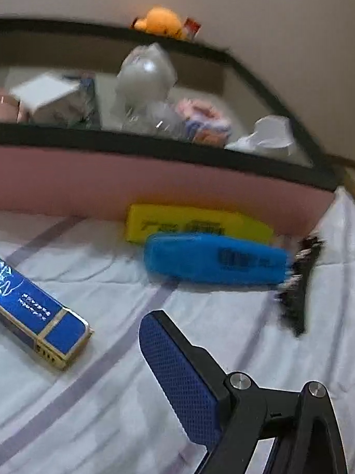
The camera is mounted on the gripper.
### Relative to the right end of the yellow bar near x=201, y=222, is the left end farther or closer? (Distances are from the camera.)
closer

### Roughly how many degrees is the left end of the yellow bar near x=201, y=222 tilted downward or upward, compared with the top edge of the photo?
upward by 5°

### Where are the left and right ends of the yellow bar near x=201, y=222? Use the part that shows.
x=124, y=215 and x=275, y=229

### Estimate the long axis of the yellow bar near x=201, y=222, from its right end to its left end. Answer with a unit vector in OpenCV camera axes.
x=-0.92, y=-0.07, z=-0.38

